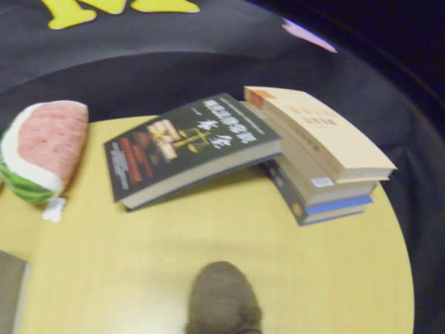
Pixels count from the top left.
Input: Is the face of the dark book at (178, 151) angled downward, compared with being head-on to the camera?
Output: Nope
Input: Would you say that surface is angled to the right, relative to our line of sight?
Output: Nope
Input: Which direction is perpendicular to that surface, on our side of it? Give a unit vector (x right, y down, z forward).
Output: x=-0.20, y=-0.57, z=-0.79
